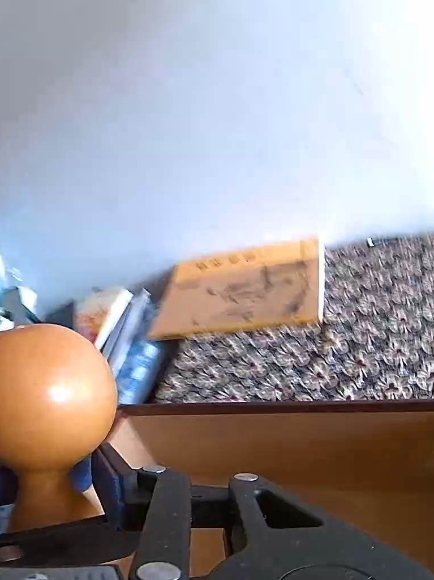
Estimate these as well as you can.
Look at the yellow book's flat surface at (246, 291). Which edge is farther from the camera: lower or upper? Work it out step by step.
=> Normal (right, down, forward): [-0.36, -0.77, -0.53]
Result: upper
